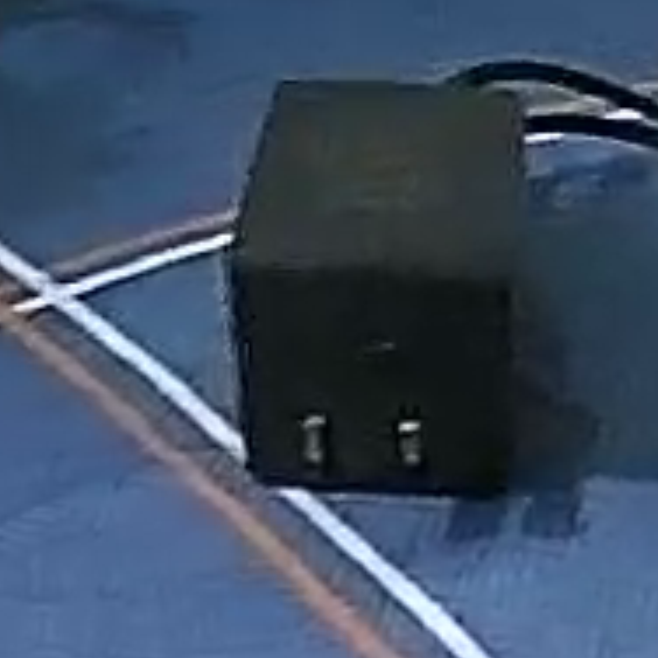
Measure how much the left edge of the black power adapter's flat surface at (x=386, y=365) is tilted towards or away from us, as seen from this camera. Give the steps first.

Normal (right, down, forward): (-0.06, 0.48, -0.88)
Result: away by 3°

